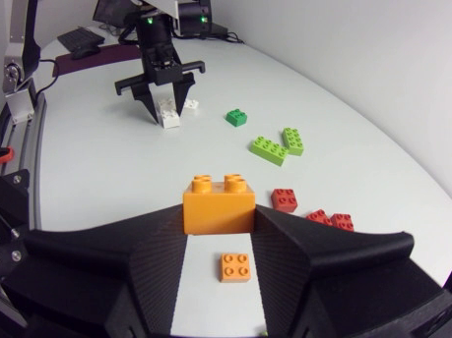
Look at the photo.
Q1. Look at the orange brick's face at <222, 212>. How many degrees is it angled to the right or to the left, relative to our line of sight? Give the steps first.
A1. Normal (right, down, forward): [0.07, 0.17, -0.98]
Result: 3 degrees right

